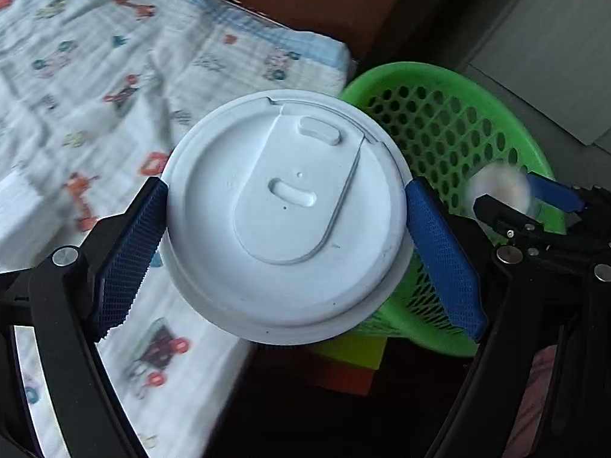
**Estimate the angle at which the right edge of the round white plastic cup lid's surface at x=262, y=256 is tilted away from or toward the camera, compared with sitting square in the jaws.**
0 deg.

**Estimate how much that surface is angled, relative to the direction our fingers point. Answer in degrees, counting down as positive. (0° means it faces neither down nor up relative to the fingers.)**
-45

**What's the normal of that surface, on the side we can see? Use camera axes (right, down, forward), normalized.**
x=0.07, y=-0.13, z=-0.99

